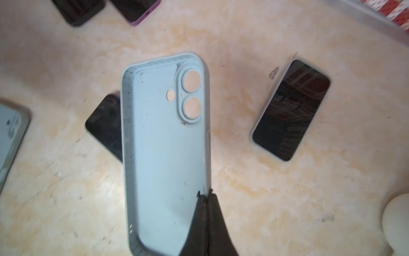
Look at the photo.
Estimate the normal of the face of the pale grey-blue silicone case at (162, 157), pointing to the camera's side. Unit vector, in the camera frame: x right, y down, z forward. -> (-0.34, 0.08, -0.94)
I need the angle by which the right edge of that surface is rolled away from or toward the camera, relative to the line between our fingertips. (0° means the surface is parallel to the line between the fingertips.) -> 19 degrees toward.
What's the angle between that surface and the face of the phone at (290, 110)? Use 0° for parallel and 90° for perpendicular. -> 19 degrees.
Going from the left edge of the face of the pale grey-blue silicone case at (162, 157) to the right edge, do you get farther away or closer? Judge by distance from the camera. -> Closer.
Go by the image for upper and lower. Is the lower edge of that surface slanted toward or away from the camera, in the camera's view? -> Away.
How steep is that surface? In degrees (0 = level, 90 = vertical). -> 20 degrees.
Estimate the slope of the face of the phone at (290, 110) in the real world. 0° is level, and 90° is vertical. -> 1 degree.
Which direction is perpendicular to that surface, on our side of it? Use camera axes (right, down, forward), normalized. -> (-0.04, -0.04, -1.00)
